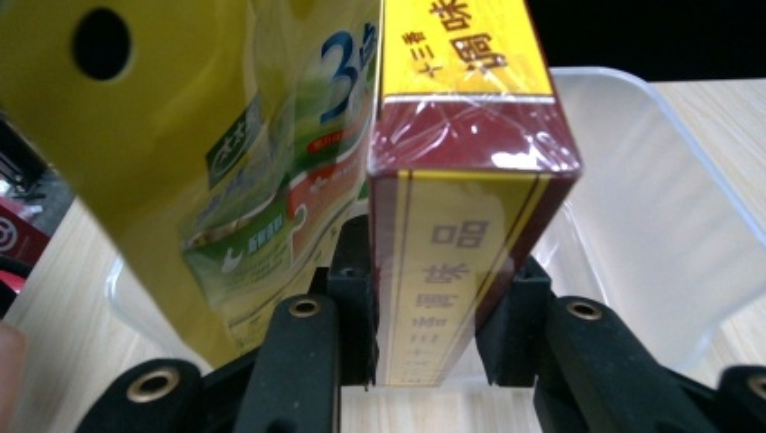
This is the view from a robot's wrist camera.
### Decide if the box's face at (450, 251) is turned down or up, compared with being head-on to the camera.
Down.

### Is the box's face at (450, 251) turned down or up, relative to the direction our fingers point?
Down.

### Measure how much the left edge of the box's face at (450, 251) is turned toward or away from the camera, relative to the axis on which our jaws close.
Toward the camera by 1°.

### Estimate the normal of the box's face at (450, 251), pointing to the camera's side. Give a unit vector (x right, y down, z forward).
(0.01, 0.78, -0.62)

